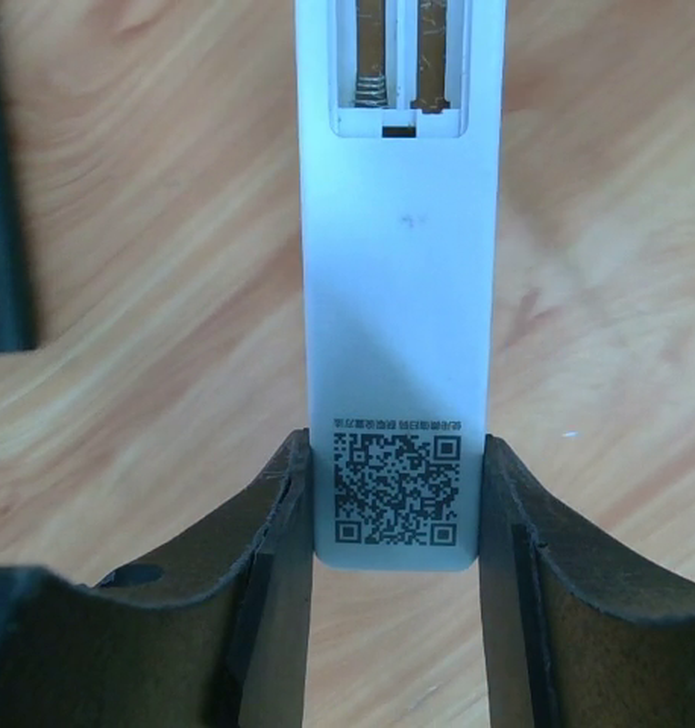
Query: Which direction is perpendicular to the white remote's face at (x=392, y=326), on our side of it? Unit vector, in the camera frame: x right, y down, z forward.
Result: (-0.08, 0.27, -0.96)
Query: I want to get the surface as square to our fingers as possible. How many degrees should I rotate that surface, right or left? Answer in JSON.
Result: {"turn": "none", "degrees": 0}
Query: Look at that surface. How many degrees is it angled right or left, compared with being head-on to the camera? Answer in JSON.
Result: {"direction": "left", "degrees": 1}
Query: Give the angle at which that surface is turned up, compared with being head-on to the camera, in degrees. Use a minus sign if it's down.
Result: -13
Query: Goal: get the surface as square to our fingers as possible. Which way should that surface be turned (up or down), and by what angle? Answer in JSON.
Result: {"turn": "down", "degrees": 35}
